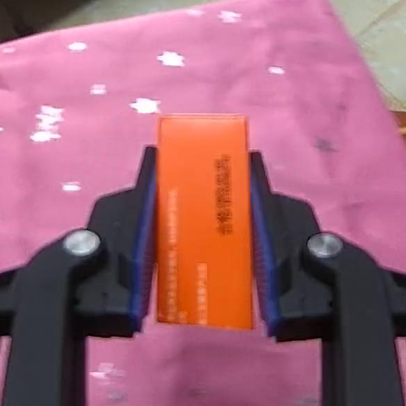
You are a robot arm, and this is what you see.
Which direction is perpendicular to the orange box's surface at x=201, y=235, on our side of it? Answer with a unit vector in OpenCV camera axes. [-0.03, -0.12, -0.99]
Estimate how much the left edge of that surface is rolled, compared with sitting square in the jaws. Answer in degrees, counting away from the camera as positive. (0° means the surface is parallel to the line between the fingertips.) 3
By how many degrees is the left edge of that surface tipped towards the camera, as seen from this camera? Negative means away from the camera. -2
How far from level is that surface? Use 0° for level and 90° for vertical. 12°
